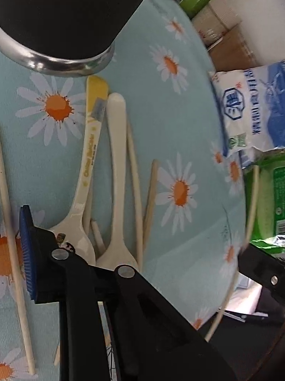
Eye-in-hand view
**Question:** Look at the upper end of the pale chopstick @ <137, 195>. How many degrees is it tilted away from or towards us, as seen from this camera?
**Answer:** towards by 3 deg

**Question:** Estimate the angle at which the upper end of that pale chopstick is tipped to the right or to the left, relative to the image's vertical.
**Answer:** left by 5 deg

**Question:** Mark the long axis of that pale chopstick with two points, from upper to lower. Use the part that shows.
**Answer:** <125, 119> and <138, 271>

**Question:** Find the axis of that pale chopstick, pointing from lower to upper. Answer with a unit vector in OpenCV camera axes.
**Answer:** x=-0.12, y=-0.99, z=-0.03

